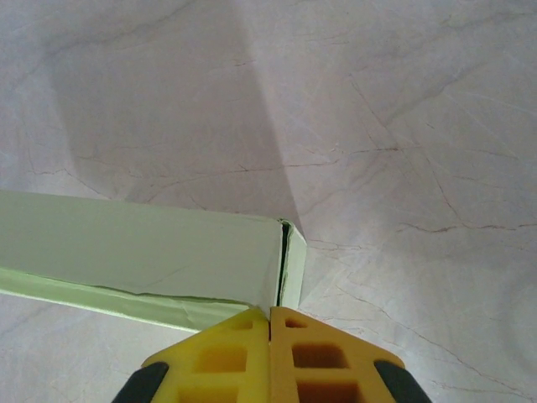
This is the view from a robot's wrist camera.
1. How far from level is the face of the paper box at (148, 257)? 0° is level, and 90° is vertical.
38°
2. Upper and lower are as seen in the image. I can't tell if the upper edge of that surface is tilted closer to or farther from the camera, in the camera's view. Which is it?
farther
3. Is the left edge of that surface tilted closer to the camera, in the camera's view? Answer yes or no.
no
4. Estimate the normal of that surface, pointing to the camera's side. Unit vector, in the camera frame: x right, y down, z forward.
x=-0.12, y=-0.73, z=-0.67
